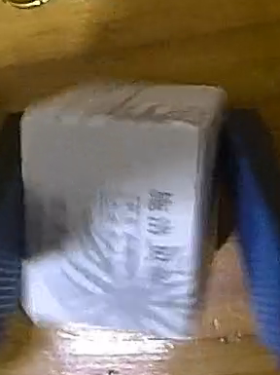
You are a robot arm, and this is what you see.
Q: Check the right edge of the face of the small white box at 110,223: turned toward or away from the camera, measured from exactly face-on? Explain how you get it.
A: Normal (right, down, forward): (-0.23, 0.28, -0.93)
Result: toward
